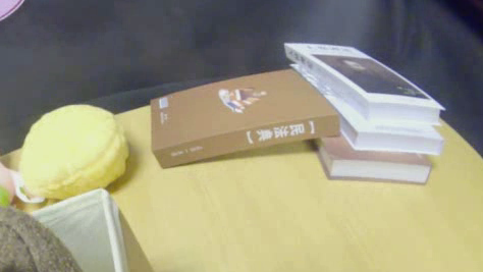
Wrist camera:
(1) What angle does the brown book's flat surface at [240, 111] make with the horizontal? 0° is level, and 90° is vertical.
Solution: 8 deg
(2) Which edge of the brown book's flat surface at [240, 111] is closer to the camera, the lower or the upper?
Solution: The lower edge
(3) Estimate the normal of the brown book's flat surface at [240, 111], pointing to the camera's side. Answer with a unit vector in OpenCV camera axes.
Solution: x=-0.21, y=-0.77, z=-0.60
